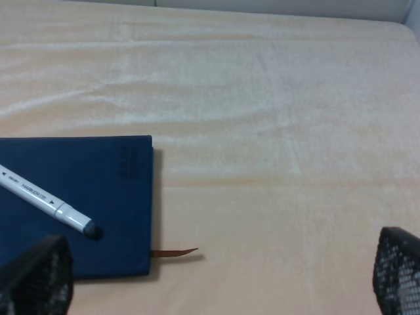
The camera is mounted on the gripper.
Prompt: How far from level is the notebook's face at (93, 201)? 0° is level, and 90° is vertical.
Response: 2 degrees

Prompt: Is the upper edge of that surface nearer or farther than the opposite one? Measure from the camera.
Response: farther

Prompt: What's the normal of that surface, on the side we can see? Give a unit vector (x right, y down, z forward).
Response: x=0.06, y=-0.60, z=-0.80

